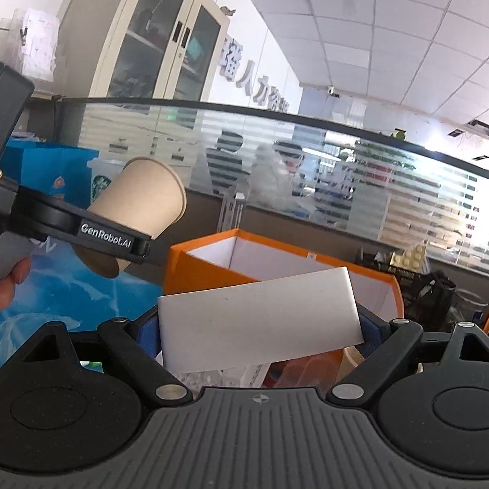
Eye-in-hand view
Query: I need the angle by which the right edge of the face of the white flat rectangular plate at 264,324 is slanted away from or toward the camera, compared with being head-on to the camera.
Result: 0 degrees
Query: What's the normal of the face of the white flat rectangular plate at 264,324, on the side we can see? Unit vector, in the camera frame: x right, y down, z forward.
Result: [-0.06, -0.35, -0.94]
